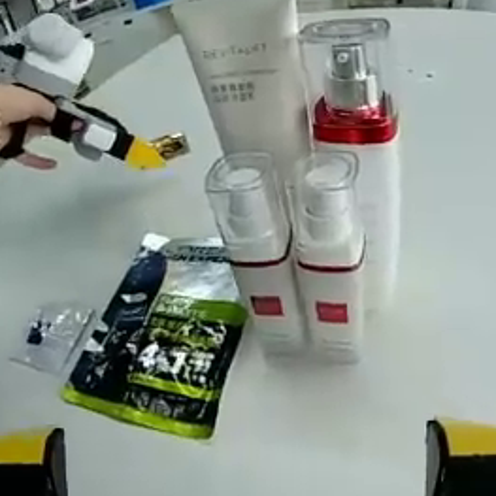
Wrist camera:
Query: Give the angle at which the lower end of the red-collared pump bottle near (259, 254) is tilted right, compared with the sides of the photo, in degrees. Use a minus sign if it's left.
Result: 14
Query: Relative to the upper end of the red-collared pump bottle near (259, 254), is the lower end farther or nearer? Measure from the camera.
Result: Farther.
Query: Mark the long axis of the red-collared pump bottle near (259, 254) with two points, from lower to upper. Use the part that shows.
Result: (284, 355) and (233, 153)
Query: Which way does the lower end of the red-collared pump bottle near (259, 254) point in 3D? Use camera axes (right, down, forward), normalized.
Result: x=0.21, y=0.79, z=0.58
